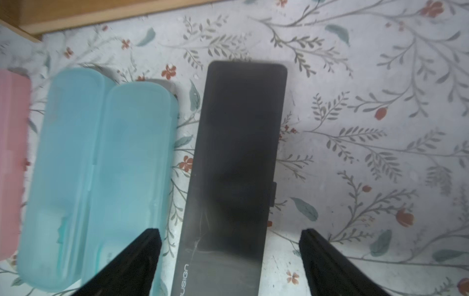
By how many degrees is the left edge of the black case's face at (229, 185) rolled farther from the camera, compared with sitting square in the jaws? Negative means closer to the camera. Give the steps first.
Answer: Normal (right, down, forward): x=-0.13, y=-0.09, z=-0.99
Line between the fingertips: x=1.00, y=0.01, z=0.03
Result: 9
